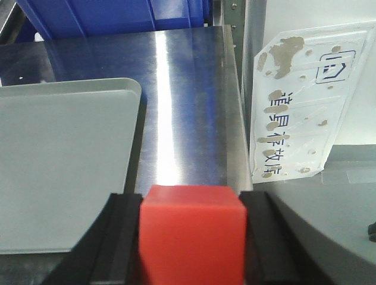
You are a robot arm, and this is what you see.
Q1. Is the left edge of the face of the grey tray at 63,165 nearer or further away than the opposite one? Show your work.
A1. Normal (right, down, forward): x=-0.12, y=-0.61, z=-0.78
Result: Further away

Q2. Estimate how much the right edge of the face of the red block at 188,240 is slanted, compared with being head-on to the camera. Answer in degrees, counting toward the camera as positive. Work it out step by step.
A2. Normal (right, down, forward): x=0.06, y=0.08, z=-0.99
Result: -4

